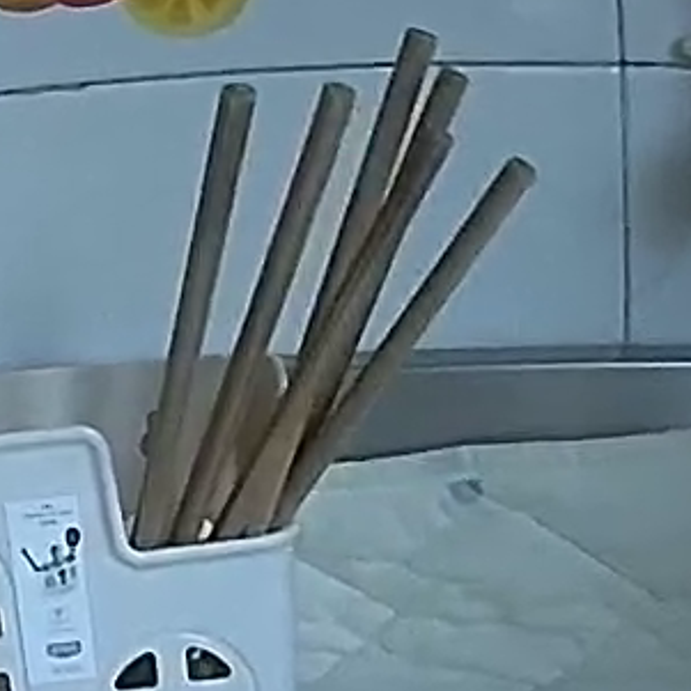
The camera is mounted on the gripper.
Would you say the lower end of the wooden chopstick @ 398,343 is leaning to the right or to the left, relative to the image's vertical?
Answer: Left
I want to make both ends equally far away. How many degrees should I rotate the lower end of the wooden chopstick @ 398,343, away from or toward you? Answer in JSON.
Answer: {"turn": "toward", "degrees": 26}
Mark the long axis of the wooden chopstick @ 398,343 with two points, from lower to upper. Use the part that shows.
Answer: 268,526 and 527,162
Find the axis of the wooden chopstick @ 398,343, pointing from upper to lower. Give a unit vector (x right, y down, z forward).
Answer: x=-0.50, y=0.74, z=0.45
